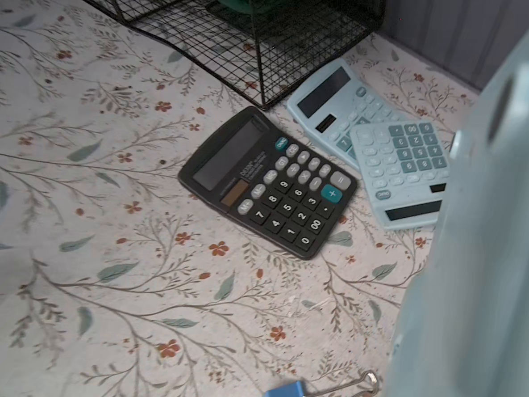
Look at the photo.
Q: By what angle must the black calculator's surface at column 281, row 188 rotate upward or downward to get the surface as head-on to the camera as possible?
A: Turn it down by 33°
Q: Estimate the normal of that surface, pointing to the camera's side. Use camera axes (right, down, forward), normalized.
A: x=-0.02, y=-0.52, z=-0.86
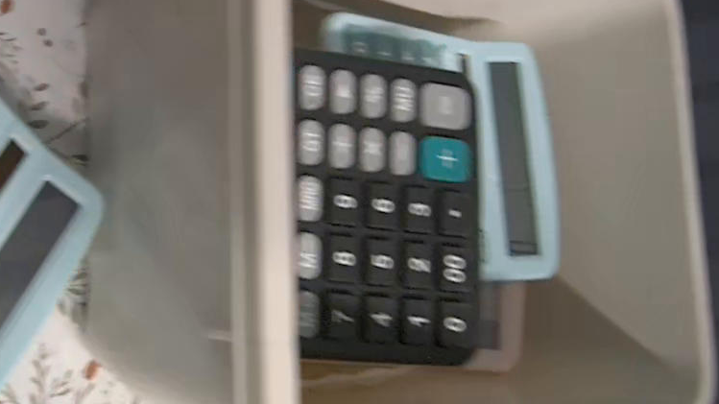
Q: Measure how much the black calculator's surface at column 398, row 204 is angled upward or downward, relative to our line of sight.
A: Up by 5°
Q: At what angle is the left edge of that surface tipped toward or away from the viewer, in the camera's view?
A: Toward by 39°
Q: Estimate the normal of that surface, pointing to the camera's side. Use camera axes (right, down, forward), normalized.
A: x=0.58, y=-0.07, z=-0.81
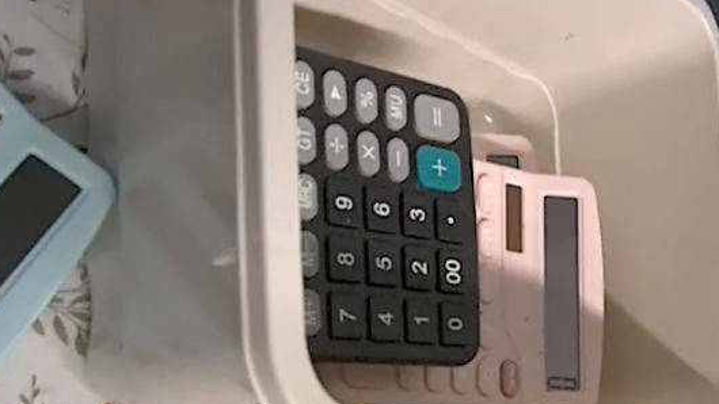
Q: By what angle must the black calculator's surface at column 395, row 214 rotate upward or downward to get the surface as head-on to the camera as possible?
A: Turn it down by 19°
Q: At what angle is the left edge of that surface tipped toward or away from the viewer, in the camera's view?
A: Toward by 30°
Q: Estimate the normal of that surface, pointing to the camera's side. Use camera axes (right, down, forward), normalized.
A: x=0.45, y=-0.30, z=-0.84
